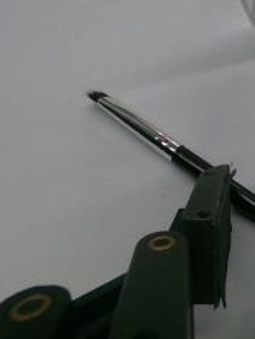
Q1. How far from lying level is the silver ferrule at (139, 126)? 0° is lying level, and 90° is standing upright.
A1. 0 degrees.

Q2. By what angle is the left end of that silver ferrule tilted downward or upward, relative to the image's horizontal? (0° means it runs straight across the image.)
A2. 32 degrees upward.

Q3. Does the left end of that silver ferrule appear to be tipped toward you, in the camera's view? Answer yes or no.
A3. No.

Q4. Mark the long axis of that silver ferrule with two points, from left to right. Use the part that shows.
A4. (98, 99) and (177, 150)

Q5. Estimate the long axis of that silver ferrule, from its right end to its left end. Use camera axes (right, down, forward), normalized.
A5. x=-0.68, y=-0.50, z=0.53

